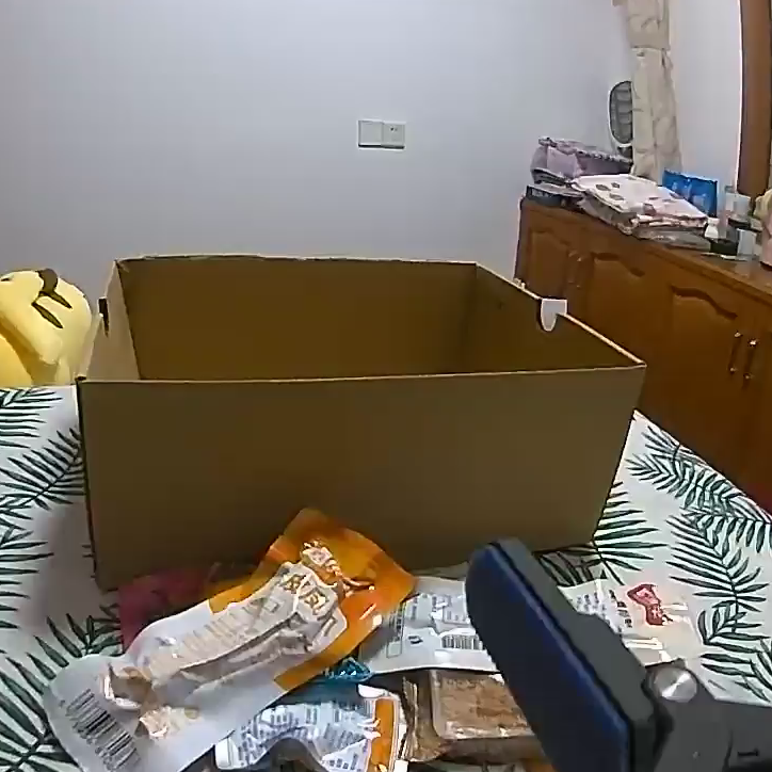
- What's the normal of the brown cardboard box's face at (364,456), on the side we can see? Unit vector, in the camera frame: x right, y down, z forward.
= x=0.31, y=0.45, z=-0.84
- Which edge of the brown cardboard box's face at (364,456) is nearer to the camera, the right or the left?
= Left.
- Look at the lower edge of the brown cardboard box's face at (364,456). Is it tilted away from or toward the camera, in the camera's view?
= Away.
